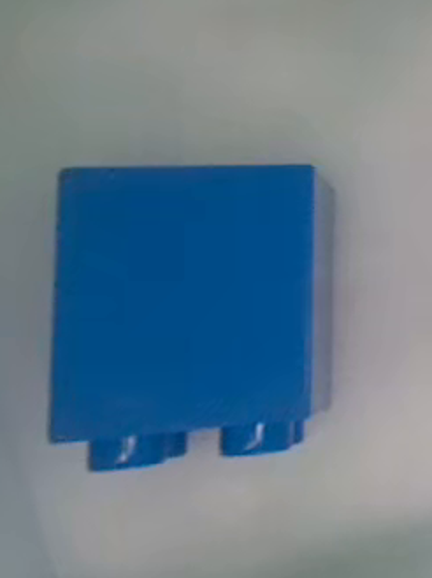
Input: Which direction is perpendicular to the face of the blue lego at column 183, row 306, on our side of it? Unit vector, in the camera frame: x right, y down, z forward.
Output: (-0.15, -0.06, -0.99)
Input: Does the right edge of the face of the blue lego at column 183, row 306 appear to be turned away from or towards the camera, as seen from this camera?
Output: towards the camera
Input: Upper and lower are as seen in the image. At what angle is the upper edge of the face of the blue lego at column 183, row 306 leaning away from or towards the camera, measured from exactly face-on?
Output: 3° away from the camera
